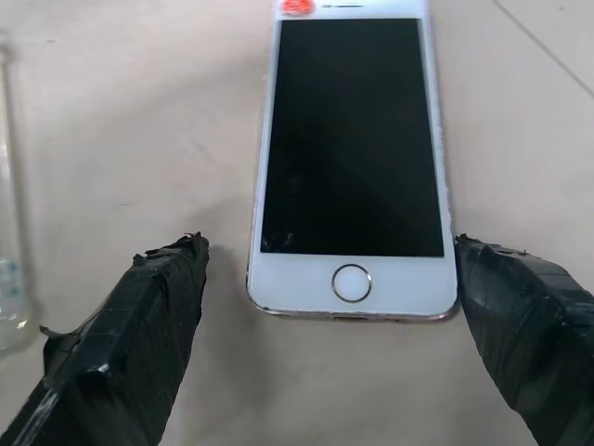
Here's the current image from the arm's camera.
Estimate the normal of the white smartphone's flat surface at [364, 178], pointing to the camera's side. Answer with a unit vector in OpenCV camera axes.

[-0.05, -0.35, -0.93]

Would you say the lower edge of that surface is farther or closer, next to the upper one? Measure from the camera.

Closer

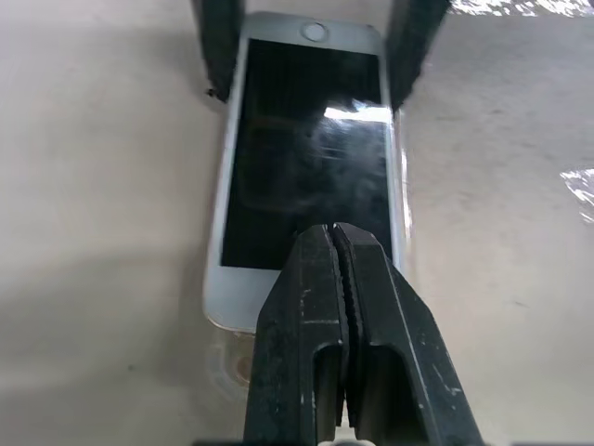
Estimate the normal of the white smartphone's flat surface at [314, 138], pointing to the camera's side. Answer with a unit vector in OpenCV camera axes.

[0.11, -0.38, -0.92]

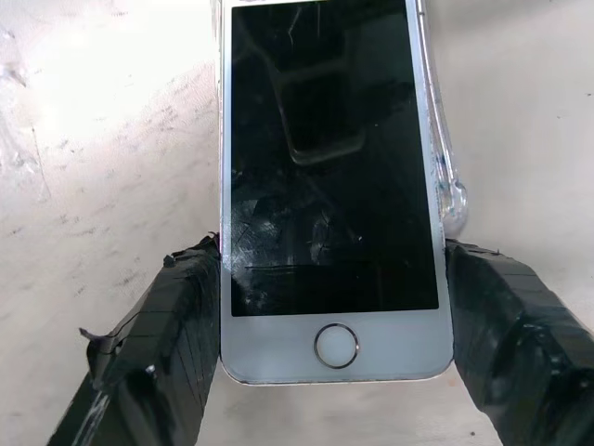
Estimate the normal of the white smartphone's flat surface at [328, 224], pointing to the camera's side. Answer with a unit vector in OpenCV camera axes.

[-0.06, -0.17, -0.98]

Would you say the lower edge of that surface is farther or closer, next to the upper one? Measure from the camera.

Closer

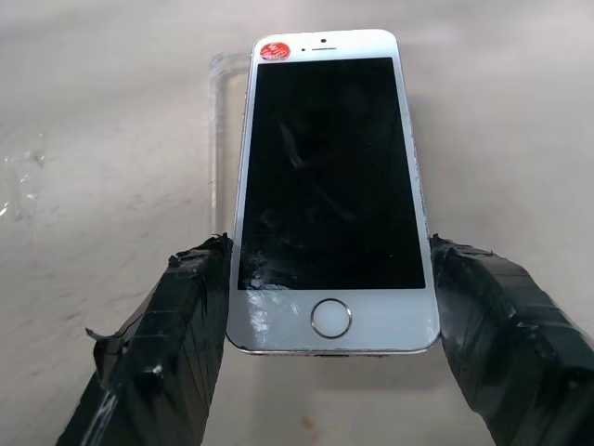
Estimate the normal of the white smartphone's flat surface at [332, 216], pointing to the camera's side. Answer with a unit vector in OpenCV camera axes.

[-0.08, -0.45, -0.89]

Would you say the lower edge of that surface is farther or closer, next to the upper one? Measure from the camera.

Closer

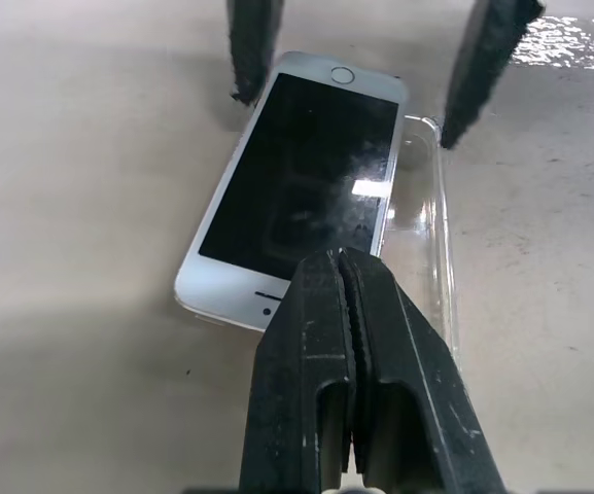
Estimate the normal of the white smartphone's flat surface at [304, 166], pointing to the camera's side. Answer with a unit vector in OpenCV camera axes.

[0.12, -0.49, -0.86]

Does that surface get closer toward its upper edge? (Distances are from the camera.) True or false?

False

